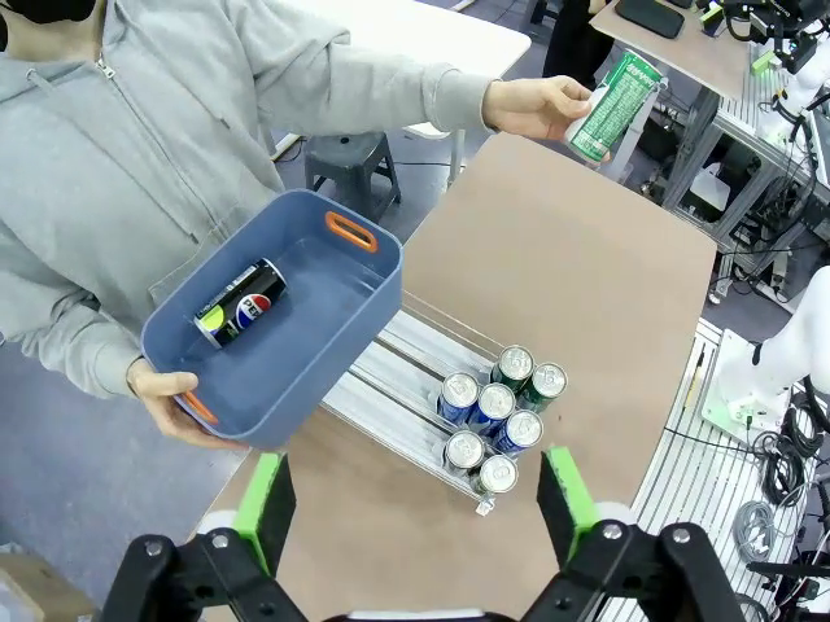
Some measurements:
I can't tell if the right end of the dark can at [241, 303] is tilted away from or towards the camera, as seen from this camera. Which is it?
Away

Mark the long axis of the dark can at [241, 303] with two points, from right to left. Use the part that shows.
[278, 270] and [204, 336]

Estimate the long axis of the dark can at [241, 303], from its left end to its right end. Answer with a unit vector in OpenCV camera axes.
(0.64, -0.65, 0.40)

